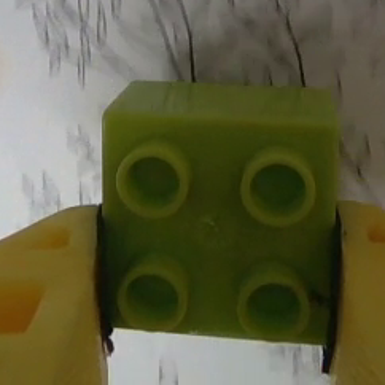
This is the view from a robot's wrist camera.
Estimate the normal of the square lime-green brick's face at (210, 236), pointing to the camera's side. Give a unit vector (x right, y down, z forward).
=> [-0.07, 0.33, -0.94]
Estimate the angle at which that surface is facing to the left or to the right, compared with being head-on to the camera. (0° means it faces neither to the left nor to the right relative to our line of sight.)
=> 3° left.
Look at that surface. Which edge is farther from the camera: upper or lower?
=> Lower.
